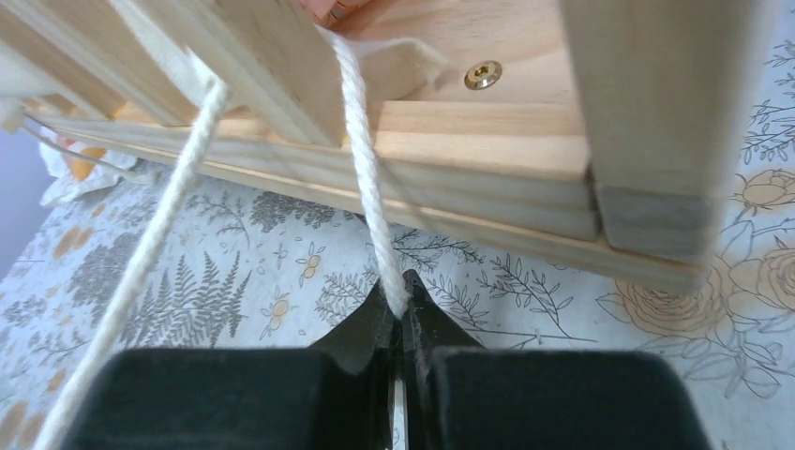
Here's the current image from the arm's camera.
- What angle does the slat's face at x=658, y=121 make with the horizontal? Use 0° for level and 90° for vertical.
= 89°
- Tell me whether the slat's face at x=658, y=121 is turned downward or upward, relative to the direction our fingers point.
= down
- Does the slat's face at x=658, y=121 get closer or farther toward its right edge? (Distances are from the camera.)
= closer
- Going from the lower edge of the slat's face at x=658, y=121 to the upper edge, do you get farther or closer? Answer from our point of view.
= closer
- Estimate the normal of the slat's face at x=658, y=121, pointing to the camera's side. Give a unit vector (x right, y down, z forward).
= (-0.45, 0.84, -0.30)
